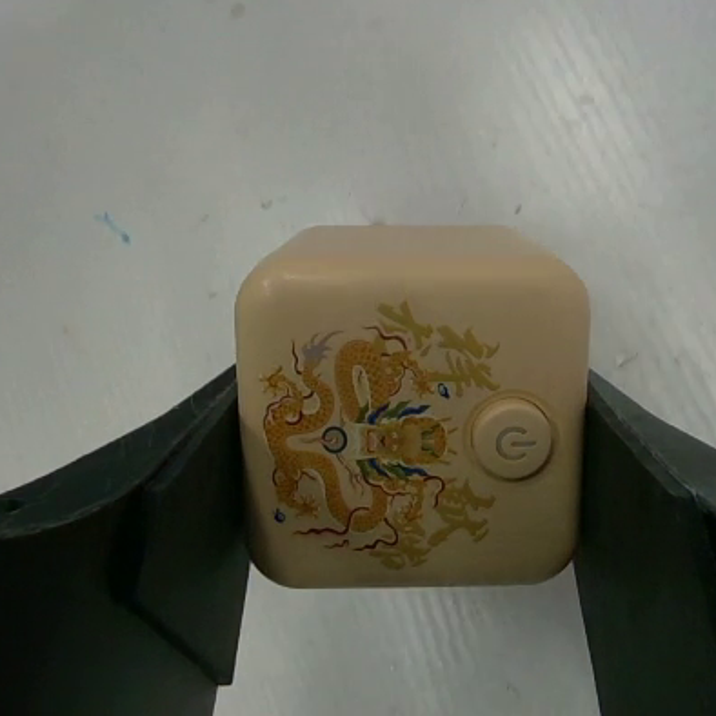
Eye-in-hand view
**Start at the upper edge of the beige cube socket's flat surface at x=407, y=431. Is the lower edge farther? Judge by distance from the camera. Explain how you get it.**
Normal (right, down, forward): [-0.06, 0.22, -0.97]
Result: yes

